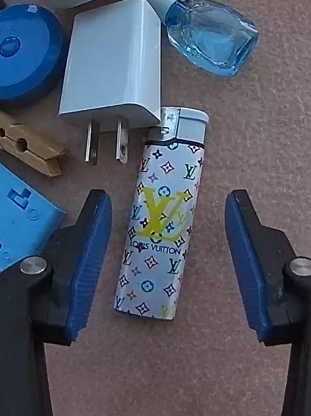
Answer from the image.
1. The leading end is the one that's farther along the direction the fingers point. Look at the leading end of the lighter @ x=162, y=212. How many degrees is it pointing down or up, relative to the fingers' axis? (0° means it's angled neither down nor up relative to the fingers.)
up by 55 degrees
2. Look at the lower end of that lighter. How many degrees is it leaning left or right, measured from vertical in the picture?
left by 10 degrees
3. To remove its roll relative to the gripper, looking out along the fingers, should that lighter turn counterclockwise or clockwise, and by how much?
turn it counterclockwise by 12 degrees
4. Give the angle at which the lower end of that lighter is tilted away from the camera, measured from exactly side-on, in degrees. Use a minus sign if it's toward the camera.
-4
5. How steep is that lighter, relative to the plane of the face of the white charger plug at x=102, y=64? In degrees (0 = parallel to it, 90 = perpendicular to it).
1 degree
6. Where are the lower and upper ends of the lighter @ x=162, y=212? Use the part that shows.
x=143, y=316 and x=181, y=106
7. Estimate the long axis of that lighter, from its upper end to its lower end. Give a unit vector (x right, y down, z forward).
(-0.18, 0.98, -0.07)
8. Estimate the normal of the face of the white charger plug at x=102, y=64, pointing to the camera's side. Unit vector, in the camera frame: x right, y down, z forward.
(-0.32, -0.11, -0.94)
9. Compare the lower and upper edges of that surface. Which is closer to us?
the lower edge
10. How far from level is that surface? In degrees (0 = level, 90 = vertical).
16 degrees
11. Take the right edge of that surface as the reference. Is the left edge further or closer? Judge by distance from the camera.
further
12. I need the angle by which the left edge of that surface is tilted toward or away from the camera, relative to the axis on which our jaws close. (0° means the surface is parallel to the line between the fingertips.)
away from the camera by 17 degrees
